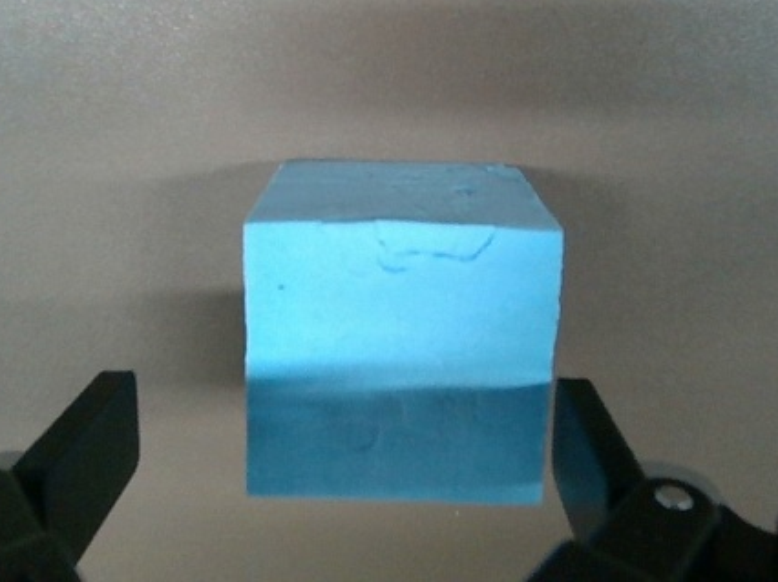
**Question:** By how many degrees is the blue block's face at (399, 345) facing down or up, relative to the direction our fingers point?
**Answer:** down by 5 degrees

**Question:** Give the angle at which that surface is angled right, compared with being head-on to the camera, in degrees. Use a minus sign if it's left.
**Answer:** 2

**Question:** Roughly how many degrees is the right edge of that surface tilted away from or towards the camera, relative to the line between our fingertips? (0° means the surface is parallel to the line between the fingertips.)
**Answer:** away from the camera by 1 degree

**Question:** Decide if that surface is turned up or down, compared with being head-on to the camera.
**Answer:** down

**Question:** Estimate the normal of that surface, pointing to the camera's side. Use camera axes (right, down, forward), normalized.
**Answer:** x=0.01, y=0.35, z=-0.94

